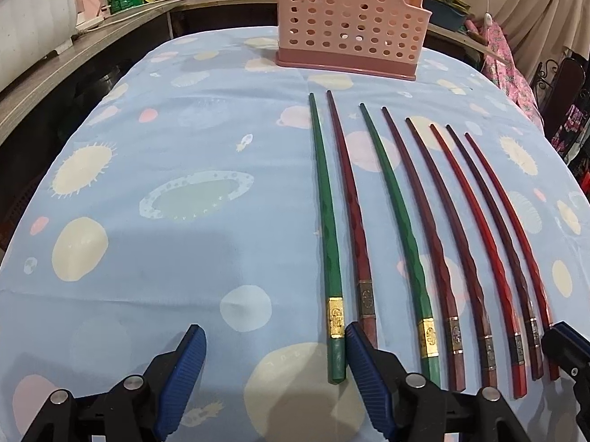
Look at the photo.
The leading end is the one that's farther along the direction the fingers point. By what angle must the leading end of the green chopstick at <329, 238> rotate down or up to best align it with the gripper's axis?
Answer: Turn it 45 degrees down
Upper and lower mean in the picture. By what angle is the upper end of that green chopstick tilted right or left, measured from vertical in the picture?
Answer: 5 degrees left
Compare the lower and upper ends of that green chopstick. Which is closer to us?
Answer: Lower
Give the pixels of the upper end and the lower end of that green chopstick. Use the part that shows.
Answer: <310, 93> and <337, 384>
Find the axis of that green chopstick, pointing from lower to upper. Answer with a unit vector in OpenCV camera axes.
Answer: [-0.01, -0.80, 0.60]
